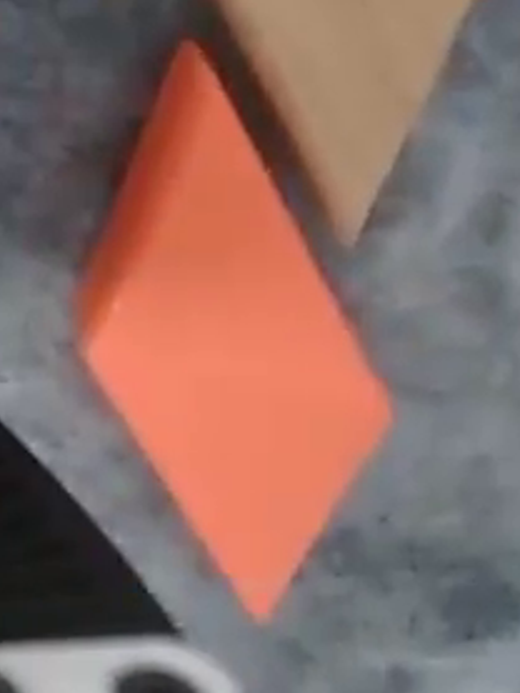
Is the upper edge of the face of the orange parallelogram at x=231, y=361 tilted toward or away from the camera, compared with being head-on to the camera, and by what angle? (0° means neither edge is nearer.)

Toward by 37 degrees

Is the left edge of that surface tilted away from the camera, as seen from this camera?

No

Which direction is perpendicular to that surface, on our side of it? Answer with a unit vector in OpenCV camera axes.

x=0.34, y=0.56, z=-0.75

